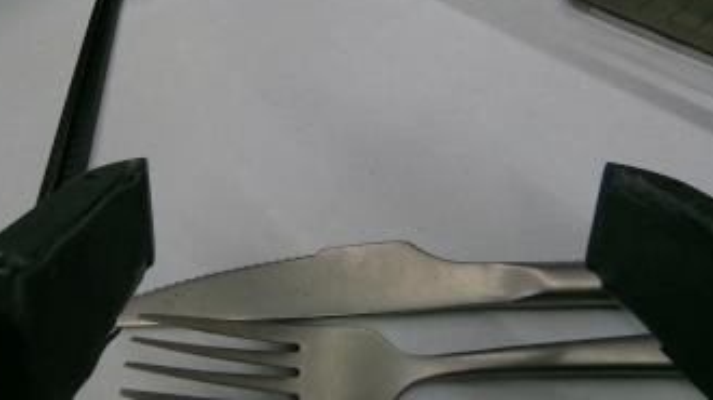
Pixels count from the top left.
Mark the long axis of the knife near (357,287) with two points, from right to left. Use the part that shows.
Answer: (608,273) and (119,299)
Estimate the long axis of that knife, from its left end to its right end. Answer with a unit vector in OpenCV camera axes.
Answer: (1.00, -0.08, -0.04)
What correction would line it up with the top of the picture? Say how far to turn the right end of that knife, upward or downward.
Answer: turn it 3° down
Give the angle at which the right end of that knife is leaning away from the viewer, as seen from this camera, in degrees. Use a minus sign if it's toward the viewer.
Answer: -4
